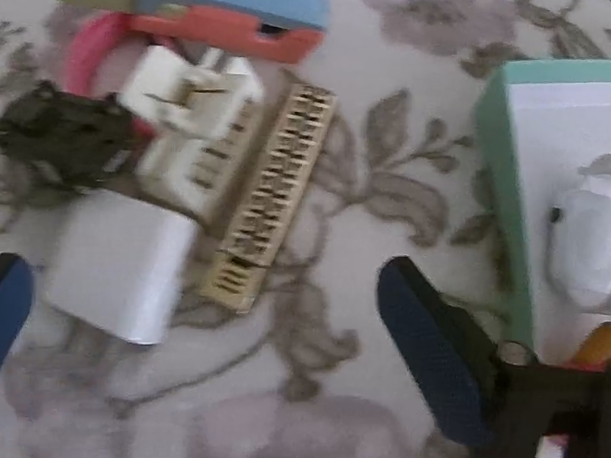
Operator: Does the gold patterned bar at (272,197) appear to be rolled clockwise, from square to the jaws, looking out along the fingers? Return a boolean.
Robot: True
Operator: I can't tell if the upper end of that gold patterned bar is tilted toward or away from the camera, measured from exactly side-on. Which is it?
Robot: Away
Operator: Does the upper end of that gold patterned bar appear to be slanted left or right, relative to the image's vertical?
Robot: Right
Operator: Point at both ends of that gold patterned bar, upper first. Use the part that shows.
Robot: (317,86) and (224,306)
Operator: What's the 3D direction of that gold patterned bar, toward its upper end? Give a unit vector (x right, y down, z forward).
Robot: [0.35, -0.90, 0.24]
